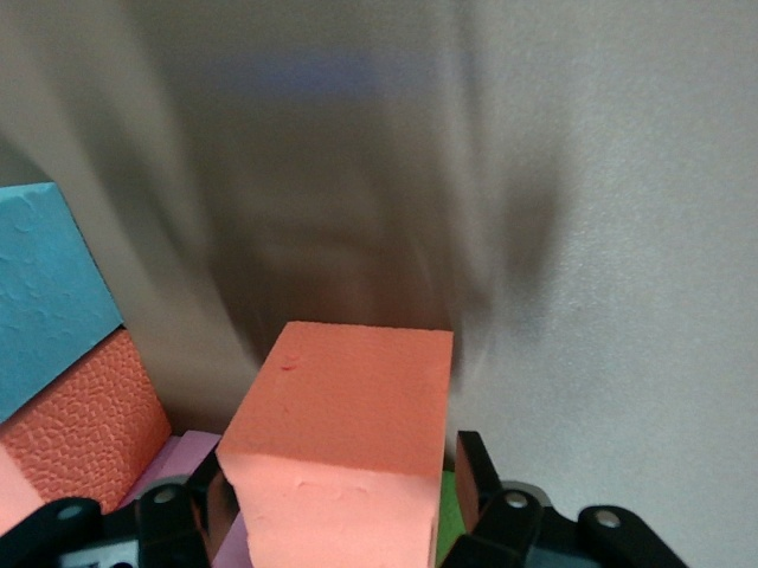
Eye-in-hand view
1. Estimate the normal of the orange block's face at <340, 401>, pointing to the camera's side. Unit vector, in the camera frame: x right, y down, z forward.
[0.00, -0.86, -0.51]
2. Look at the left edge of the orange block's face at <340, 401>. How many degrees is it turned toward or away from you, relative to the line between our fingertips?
Toward me by 1°.
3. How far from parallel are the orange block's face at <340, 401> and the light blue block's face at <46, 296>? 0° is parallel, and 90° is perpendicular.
82°.
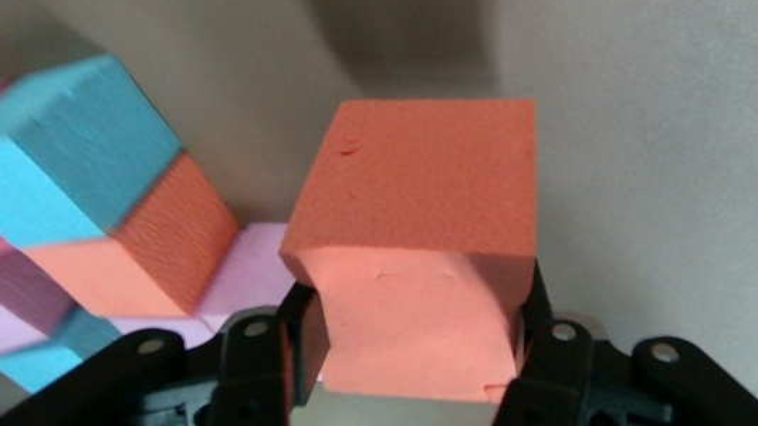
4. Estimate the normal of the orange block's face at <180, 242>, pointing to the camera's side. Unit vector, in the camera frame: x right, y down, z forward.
[0.89, -0.05, -0.46]
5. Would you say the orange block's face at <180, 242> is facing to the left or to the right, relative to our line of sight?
To the right.
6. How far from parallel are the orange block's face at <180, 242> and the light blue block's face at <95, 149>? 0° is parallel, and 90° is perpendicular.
2°.
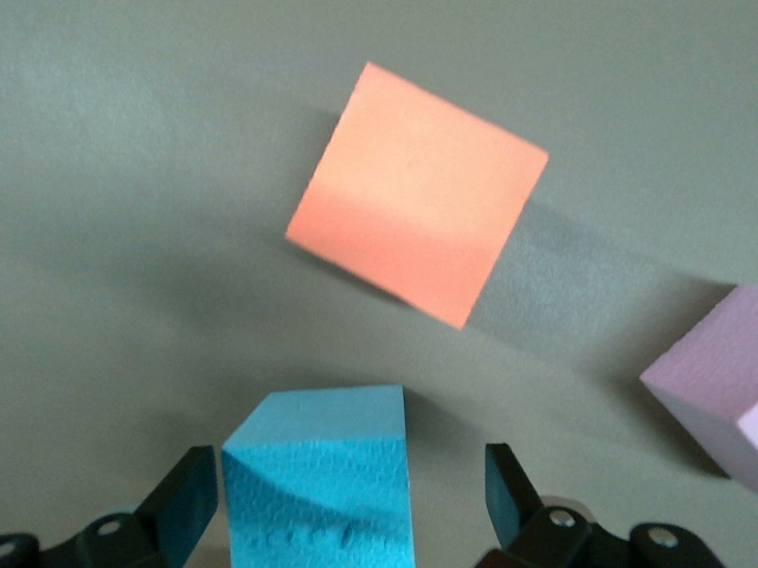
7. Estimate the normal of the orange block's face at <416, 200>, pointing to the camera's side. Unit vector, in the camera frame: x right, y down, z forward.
[-0.05, 0.06, -1.00]
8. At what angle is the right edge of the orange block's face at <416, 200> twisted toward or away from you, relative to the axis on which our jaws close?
Toward me by 3°.
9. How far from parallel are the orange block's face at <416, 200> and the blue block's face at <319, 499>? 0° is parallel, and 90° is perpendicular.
2°.
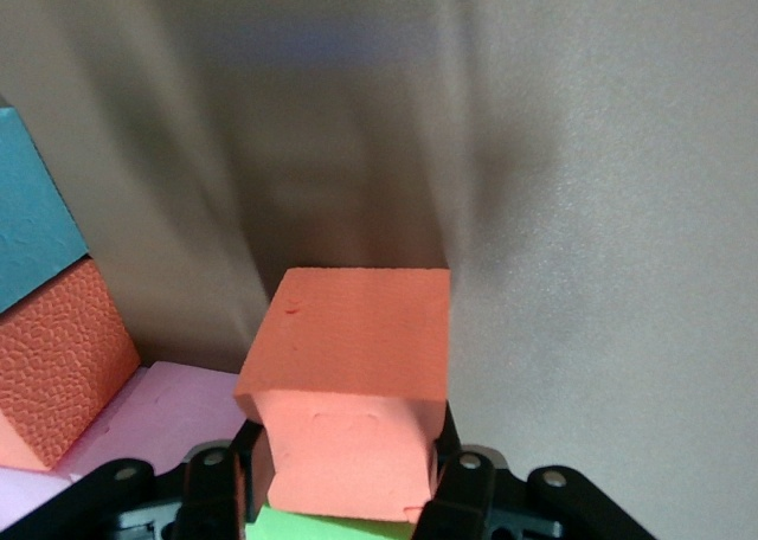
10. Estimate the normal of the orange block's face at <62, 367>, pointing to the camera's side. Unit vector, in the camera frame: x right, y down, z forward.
[0.98, 0.04, -0.22]
